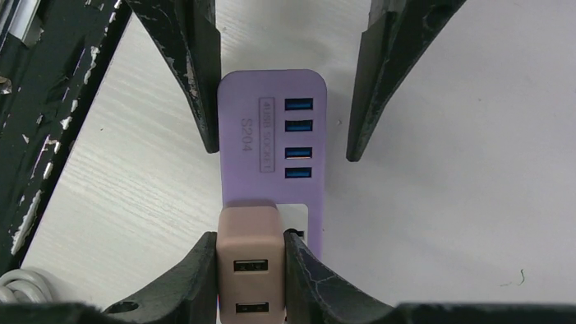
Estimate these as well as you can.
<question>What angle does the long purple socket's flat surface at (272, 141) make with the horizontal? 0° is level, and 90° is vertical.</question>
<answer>12°</answer>
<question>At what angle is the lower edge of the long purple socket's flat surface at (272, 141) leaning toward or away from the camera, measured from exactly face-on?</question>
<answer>6° away</answer>
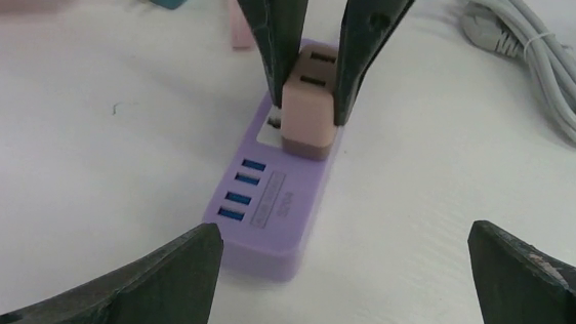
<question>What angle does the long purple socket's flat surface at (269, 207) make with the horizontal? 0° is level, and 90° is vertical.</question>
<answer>4°</answer>
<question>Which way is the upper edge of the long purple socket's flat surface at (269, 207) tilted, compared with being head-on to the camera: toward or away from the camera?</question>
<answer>away</answer>
